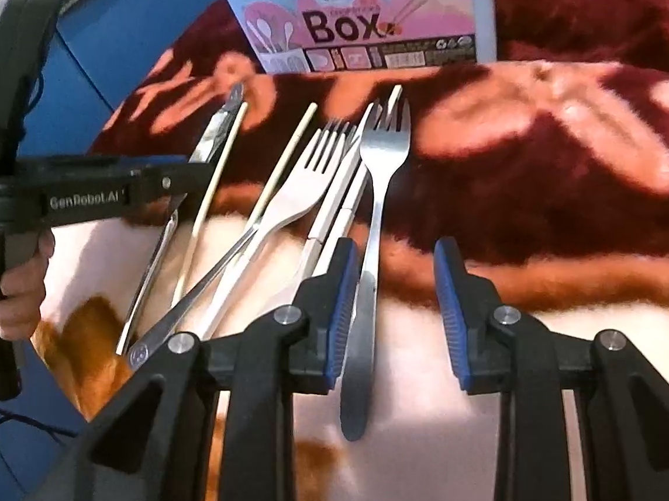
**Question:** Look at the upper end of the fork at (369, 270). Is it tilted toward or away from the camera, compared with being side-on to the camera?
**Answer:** Away.

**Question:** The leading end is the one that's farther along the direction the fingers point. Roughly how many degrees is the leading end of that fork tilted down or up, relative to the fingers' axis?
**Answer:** Up by 40°.

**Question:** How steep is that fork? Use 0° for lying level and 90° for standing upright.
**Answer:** 4°.

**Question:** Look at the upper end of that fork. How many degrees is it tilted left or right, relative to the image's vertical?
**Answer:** Right by 6°.

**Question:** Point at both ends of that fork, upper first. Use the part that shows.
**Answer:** (390, 97) and (352, 441)

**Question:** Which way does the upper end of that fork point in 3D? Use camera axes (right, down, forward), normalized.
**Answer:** x=0.15, y=-0.93, z=0.33

